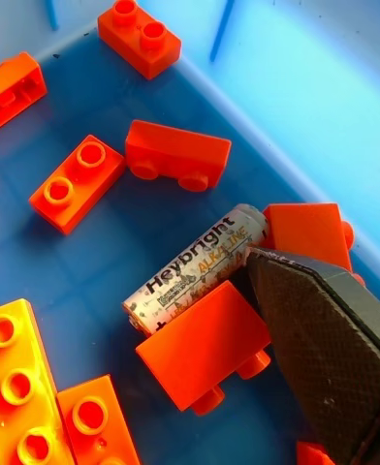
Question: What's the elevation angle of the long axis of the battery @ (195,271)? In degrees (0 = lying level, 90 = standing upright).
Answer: 2°

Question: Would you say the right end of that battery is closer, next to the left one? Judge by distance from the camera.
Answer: No

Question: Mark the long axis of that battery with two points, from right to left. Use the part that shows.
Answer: (260,212) and (134,326)

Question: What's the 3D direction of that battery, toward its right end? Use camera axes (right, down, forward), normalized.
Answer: (0.70, -0.65, 0.31)

